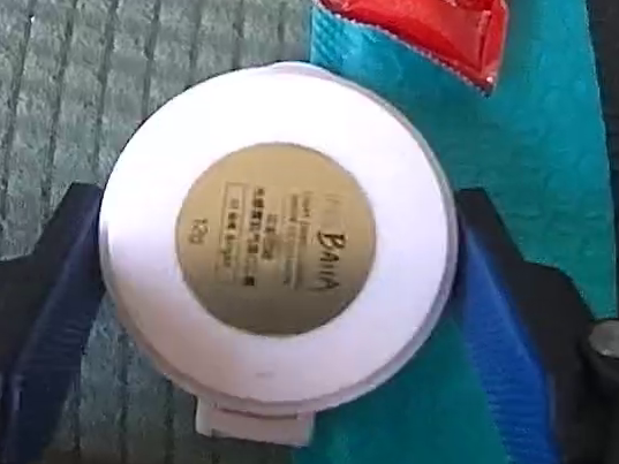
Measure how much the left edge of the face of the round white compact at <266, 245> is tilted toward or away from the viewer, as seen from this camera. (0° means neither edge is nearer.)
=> 3° away.
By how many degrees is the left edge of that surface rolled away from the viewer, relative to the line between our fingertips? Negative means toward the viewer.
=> 3
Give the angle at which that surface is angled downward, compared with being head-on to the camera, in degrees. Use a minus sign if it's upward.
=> 0
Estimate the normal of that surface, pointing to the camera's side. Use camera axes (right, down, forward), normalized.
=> x=0.01, y=-0.02, z=-1.00
